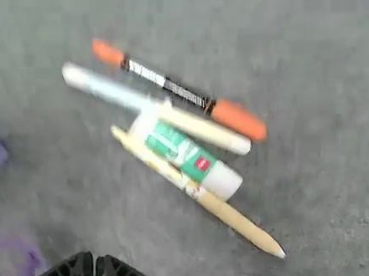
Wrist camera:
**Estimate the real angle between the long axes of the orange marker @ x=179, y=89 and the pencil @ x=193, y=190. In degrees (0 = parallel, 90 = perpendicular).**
8°

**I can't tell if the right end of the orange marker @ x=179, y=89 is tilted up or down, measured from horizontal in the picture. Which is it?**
down

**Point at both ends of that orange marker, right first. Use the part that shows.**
x=268, y=133 and x=91, y=45

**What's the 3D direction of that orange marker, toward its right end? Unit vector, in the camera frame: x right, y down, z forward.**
[0.88, 0.46, -0.07]

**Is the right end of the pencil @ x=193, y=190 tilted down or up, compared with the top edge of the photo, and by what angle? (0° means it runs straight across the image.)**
36° down

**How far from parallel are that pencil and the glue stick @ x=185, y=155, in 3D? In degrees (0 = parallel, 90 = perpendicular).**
1°

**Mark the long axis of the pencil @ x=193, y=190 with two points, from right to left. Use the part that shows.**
x=285, y=256 and x=110, y=128

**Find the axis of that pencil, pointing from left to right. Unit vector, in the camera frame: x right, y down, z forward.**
[0.81, 0.59, -0.08]

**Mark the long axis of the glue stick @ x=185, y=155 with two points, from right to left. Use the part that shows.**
x=236, y=190 and x=135, y=120

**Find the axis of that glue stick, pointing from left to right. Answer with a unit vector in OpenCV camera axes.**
[0.82, 0.57, -0.08]

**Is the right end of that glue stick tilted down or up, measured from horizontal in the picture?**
down

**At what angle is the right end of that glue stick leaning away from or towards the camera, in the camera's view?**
3° towards

